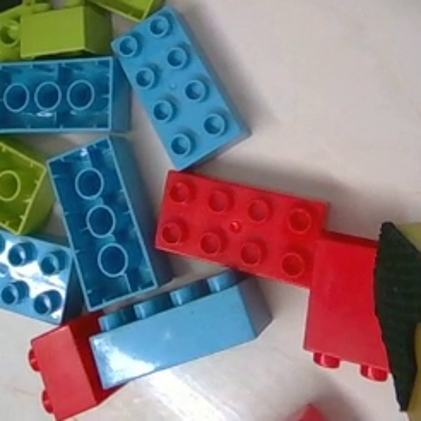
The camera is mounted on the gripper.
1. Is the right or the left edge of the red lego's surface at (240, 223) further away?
The left edge.
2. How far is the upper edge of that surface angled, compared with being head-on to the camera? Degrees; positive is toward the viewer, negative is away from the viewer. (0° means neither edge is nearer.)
3
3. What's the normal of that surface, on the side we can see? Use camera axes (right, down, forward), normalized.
x=-0.25, y=0.03, z=-0.97
